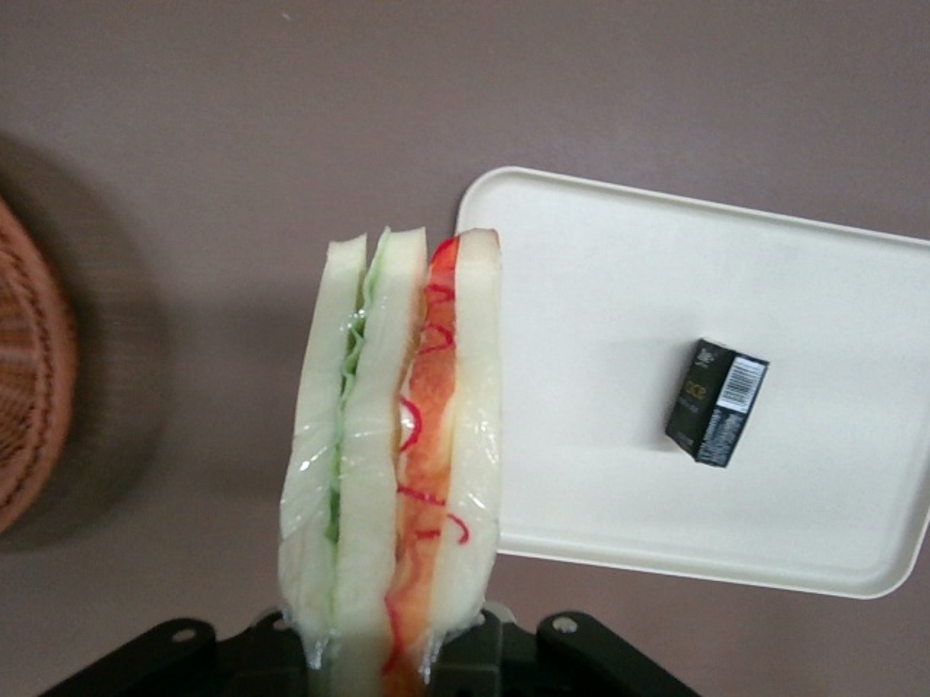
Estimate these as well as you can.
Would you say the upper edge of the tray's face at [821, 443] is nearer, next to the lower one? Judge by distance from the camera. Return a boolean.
True
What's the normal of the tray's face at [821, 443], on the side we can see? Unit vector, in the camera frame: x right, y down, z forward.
[0.03, 0.18, -0.98]
